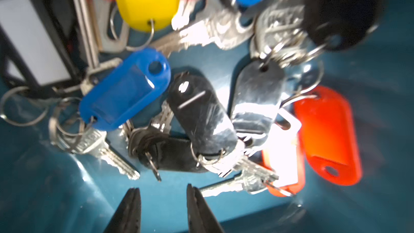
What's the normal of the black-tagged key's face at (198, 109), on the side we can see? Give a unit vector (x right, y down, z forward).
(0.22, 0.48, -0.85)
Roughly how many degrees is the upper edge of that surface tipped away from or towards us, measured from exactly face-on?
Towards us by 27°
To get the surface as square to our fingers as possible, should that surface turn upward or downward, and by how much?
Turn it downward by 4°
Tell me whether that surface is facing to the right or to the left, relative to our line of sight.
To the right
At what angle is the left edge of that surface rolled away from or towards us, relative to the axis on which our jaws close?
0°
